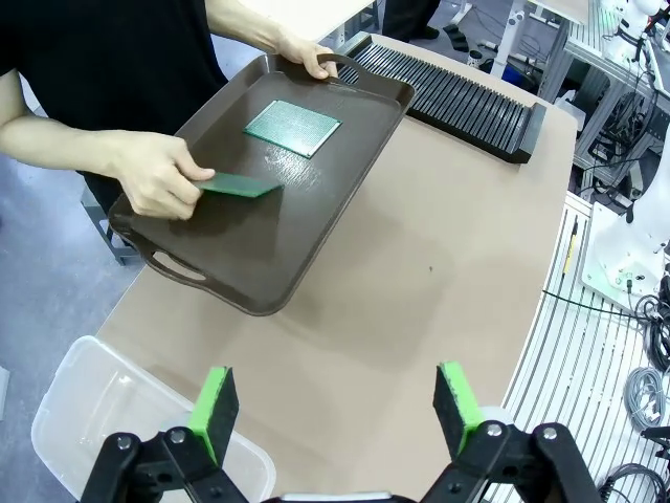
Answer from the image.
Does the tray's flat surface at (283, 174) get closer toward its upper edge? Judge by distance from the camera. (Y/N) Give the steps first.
Normal (right, down, forward): [-0.05, -0.48, -0.88]
Result: N
